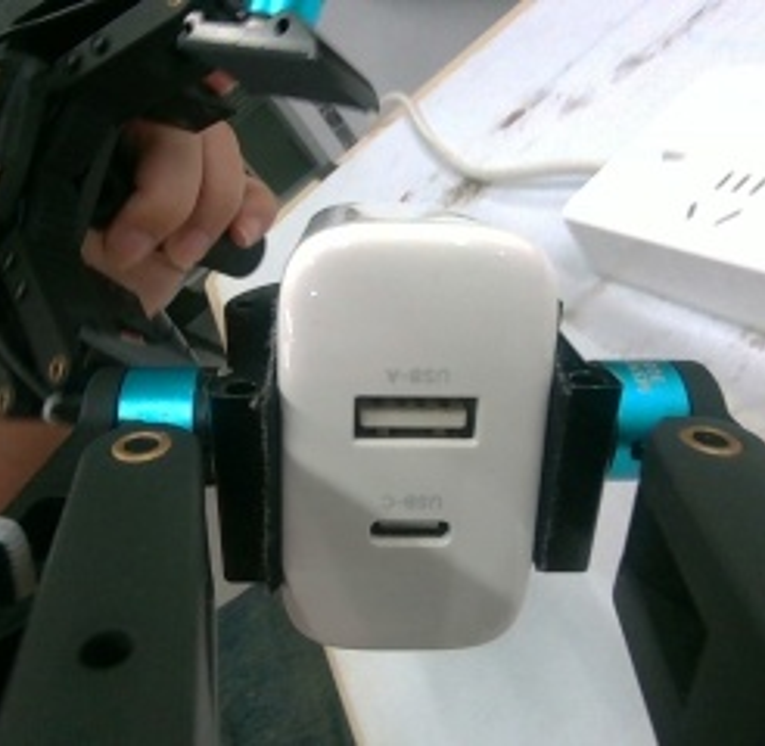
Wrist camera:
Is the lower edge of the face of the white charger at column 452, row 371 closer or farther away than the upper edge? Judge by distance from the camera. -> Farther away
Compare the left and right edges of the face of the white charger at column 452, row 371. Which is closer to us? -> The left edge
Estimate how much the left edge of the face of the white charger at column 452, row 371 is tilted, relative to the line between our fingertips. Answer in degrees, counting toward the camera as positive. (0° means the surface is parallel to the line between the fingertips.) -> 0
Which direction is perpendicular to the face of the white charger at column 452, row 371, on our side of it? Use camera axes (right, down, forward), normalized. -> (0.08, 0.25, -0.97)
